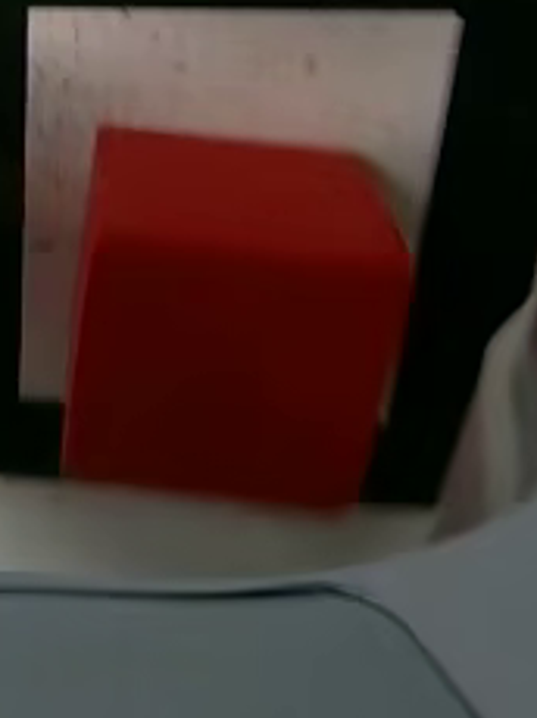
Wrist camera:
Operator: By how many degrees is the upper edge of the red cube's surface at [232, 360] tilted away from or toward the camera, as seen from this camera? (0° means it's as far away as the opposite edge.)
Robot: 32 deg toward the camera
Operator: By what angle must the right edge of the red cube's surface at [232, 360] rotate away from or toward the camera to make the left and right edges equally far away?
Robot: turn it 5 deg toward the camera
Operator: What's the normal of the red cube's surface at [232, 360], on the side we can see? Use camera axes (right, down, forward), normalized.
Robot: x=0.09, y=0.52, z=-0.85
